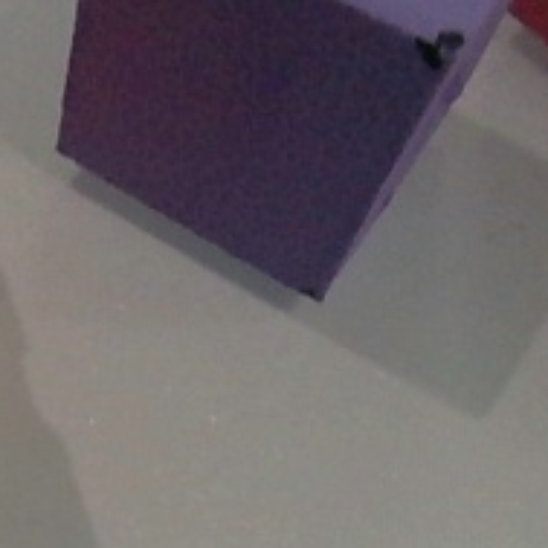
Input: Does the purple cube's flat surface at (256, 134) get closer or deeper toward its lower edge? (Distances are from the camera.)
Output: Deeper.
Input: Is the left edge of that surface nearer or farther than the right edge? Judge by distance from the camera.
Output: Farther.
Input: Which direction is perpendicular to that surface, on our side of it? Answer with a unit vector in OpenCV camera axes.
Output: (-0.43, 0.69, -0.58)
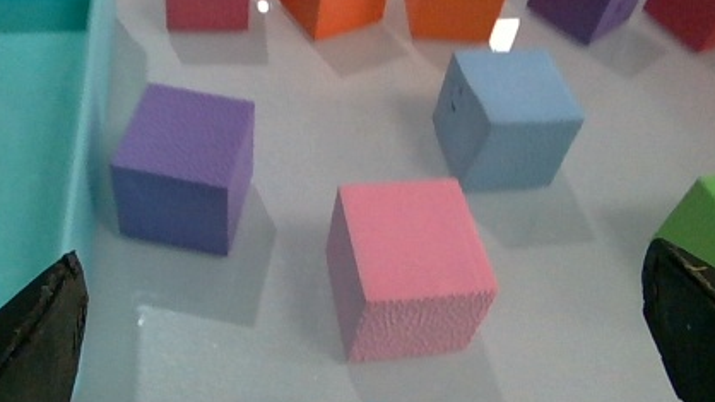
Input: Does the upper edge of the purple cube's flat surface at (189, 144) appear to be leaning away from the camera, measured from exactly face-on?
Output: Yes.
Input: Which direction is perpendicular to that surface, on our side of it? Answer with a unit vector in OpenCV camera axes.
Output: (0.16, -0.60, -0.79)
